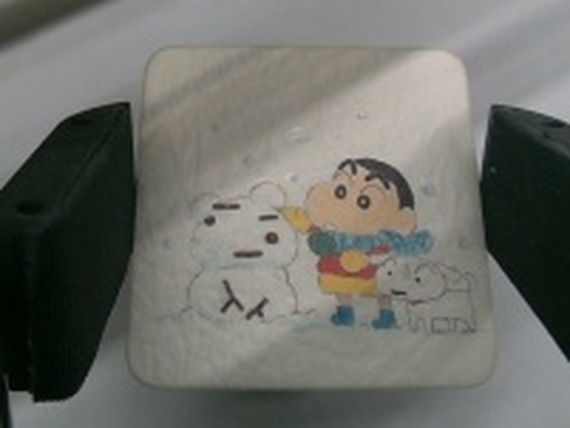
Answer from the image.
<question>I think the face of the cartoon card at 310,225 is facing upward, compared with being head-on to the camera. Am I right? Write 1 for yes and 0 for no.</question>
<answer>1</answer>
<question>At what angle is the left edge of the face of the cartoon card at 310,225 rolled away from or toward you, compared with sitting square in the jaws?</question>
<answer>Toward by 1 degree</answer>
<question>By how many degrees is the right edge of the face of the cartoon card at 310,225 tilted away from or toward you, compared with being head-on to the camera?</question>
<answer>Away by 5 degrees</answer>
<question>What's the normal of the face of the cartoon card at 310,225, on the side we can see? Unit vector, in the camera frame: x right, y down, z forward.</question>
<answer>[0.04, -0.24, -0.97]</answer>
